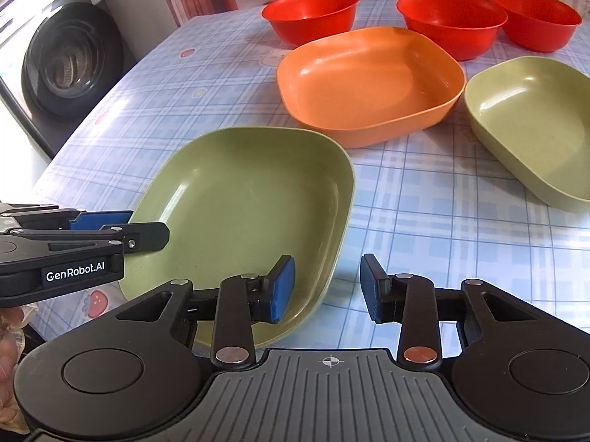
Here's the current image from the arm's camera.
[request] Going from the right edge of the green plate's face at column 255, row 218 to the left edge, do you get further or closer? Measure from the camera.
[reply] Further
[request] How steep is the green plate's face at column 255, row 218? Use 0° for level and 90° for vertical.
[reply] 6 degrees
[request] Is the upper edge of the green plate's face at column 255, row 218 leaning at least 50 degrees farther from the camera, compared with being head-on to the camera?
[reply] No
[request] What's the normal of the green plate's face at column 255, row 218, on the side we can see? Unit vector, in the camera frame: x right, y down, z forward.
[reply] [-0.24, -0.43, -0.87]
